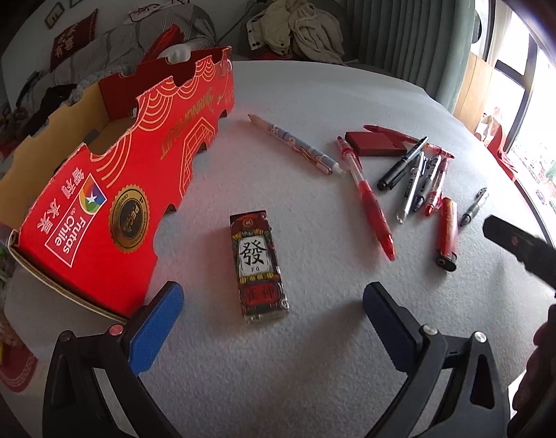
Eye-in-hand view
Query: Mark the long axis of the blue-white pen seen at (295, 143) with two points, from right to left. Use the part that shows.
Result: (341, 175) and (248, 115)
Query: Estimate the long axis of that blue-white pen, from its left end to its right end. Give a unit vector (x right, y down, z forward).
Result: (0.63, 0.63, -0.46)
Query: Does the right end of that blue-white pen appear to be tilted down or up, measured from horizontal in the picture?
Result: down
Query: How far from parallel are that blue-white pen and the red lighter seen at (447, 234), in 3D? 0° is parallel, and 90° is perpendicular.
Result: 72°
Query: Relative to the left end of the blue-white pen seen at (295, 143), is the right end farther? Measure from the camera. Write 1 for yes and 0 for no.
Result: 0
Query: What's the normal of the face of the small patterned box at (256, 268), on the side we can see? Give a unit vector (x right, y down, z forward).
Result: (0.02, -0.61, -0.79)
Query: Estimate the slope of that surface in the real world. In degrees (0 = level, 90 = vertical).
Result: 1°
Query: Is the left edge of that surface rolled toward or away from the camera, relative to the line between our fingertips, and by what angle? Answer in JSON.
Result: {"direction": "away", "degrees": 1}
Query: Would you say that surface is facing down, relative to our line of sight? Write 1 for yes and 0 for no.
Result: 0
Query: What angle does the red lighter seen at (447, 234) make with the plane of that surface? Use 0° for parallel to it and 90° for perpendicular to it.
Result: 0°
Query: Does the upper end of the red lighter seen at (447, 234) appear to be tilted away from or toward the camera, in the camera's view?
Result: away
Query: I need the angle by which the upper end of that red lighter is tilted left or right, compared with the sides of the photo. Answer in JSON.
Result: {"direction": "right", "degrees": 2}
